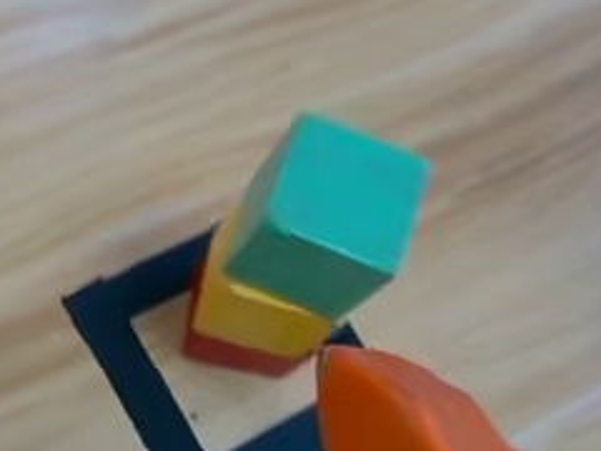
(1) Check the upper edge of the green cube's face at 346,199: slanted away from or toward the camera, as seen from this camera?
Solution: Away
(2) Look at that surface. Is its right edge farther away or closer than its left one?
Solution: Farther away
